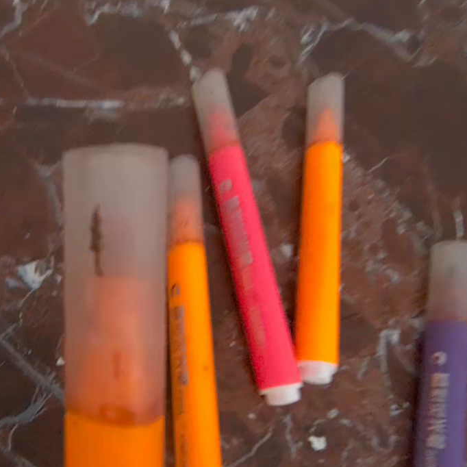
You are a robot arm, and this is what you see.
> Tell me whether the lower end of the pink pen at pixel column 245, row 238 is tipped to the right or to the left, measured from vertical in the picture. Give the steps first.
Ends: lower column 286, row 404; upper column 204, row 73
Result: Right
